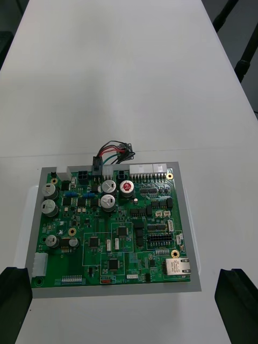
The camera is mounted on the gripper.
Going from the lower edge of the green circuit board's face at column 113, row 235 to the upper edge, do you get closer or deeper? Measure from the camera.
Deeper
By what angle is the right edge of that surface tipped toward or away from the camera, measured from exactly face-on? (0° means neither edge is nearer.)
5 degrees toward
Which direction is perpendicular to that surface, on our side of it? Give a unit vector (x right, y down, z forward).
[-0.02, -0.47, -0.88]
